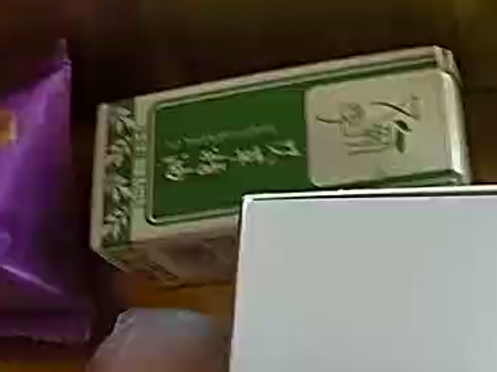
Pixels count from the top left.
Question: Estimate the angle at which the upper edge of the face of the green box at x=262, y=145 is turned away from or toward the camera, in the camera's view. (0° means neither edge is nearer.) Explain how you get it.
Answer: Normal (right, down, forward): (-0.31, -0.34, -0.89)
Result: Away by 24°

